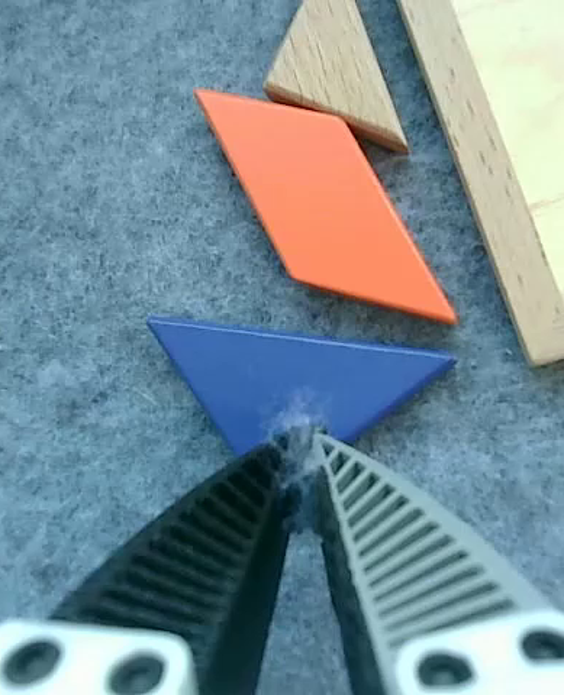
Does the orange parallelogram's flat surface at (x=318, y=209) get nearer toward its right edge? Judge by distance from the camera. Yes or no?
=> yes
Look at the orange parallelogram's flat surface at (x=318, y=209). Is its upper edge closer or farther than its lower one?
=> farther
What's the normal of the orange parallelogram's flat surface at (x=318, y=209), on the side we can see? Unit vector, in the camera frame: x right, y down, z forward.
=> [-0.27, -0.08, -0.96]
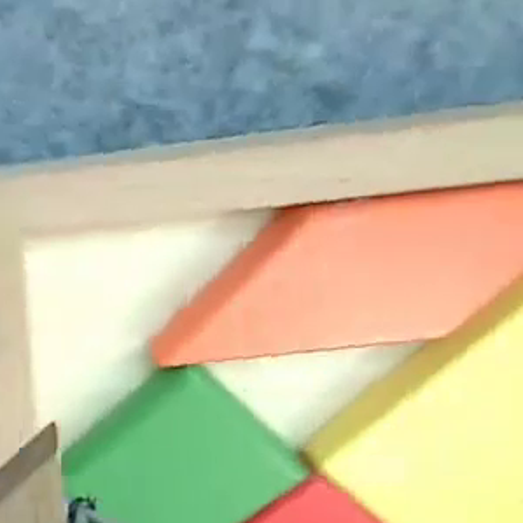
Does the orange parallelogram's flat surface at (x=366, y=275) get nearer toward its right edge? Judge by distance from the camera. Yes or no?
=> no
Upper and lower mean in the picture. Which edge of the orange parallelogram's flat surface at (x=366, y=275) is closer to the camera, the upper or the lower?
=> the upper edge
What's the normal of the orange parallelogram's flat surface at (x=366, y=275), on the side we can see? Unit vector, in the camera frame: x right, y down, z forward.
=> [0.28, 0.39, -0.88]
